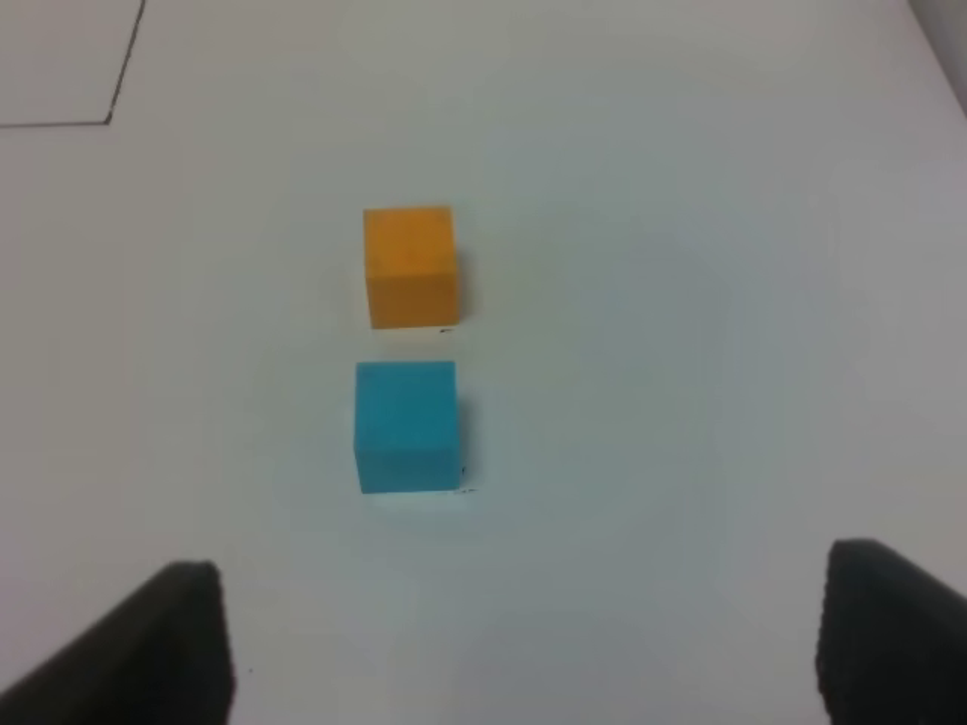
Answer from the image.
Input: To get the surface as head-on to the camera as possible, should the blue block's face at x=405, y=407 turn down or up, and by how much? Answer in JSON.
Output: {"turn": "down", "degrees": 27}
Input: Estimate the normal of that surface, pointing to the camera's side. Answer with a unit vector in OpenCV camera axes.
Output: x=0.04, y=-0.50, z=-0.86
